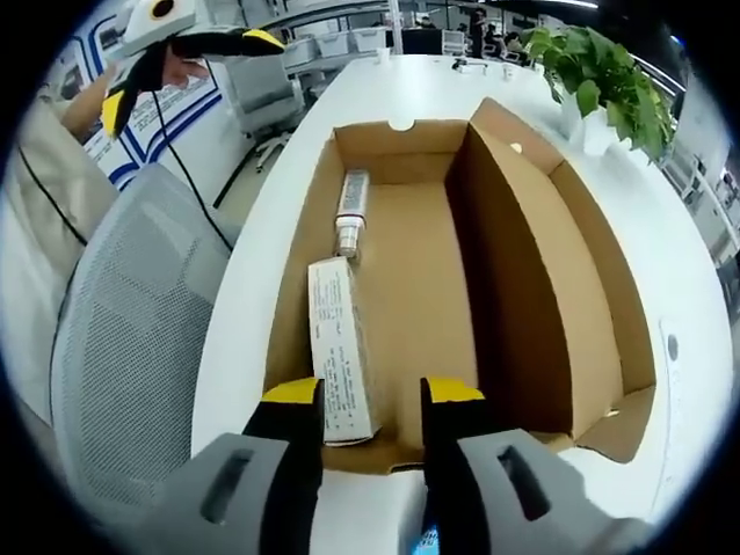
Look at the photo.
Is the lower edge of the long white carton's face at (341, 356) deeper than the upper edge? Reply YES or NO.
NO
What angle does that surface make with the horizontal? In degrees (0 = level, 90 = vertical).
3°
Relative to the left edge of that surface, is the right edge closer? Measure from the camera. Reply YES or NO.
YES
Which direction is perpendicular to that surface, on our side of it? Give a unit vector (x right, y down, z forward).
(-0.09, -0.51, -0.85)
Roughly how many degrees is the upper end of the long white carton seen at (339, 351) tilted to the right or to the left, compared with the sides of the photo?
8° to the left
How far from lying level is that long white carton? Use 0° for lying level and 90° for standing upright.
0°
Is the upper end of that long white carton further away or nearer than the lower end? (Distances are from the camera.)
Further away
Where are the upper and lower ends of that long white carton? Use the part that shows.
(328, 258) and (355, 443)
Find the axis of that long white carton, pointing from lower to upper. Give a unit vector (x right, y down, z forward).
(-0.17, -0.84, 0.52)
